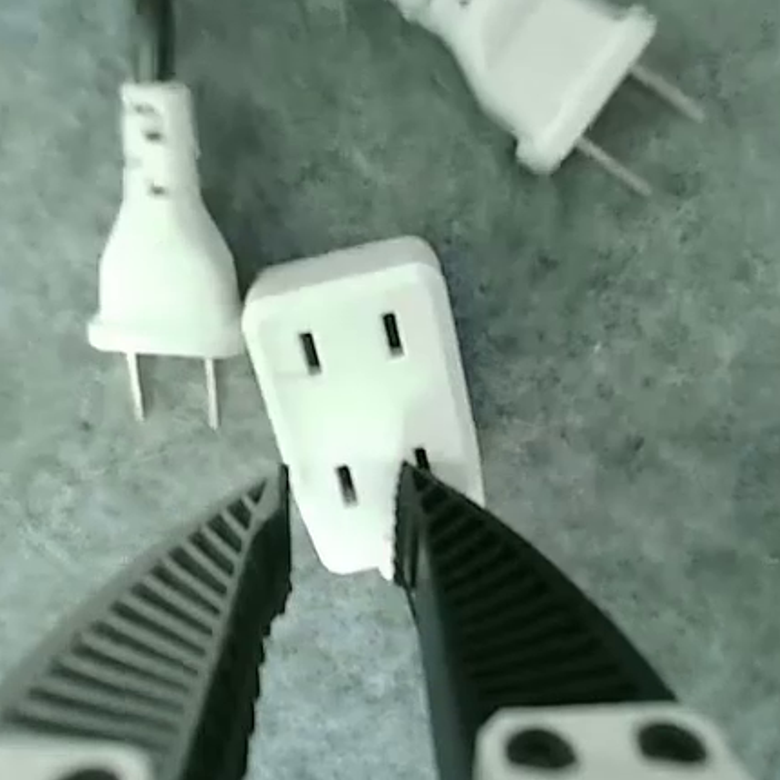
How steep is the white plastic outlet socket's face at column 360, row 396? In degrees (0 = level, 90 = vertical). 5°.
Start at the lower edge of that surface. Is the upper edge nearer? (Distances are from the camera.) Yes.
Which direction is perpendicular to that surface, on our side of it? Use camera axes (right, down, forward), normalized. [0.01, 0.41, -0.91]
